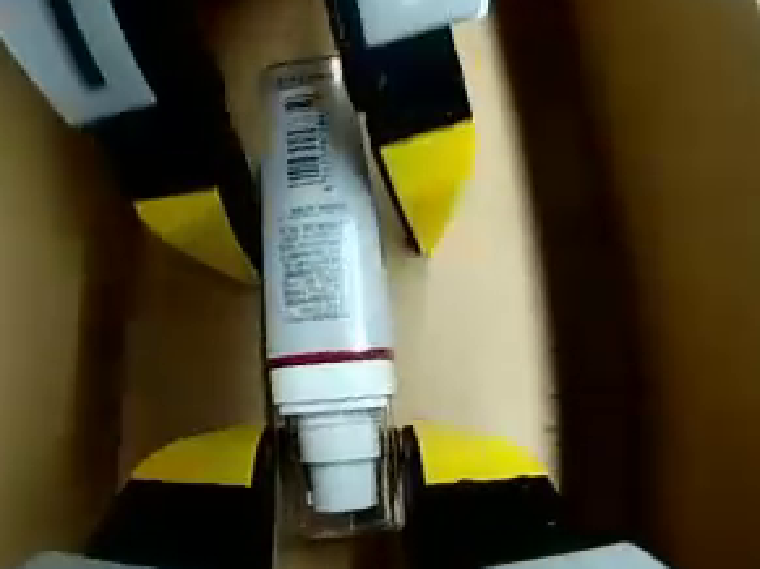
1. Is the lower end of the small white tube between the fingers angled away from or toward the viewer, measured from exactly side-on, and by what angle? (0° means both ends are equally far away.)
Toward the viewer by 14°.
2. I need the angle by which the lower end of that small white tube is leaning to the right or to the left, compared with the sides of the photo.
To the right by 5°.
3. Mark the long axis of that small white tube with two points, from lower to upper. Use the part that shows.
x=345, y=514 and x=302, y=60
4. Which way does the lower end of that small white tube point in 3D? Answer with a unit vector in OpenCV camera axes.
(0.12, 0.97, -0.20)
